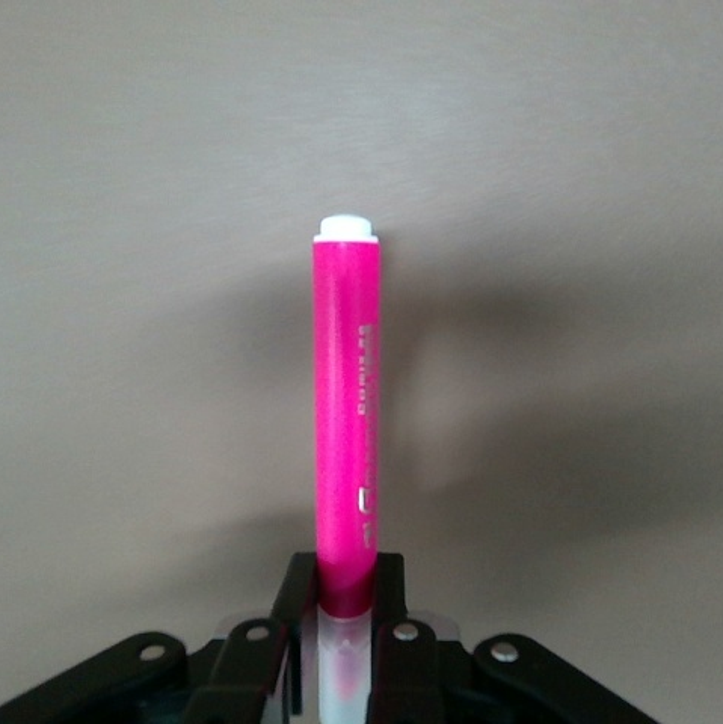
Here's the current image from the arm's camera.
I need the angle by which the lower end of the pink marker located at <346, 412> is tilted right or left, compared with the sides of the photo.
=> 1 degree right
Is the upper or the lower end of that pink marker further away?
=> lower
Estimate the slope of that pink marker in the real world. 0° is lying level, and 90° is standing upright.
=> 0 degrees
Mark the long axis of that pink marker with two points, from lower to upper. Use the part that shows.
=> <350, 617> and <342, 216>
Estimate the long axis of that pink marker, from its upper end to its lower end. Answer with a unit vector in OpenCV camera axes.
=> (0.01, 0.98, 0.22)
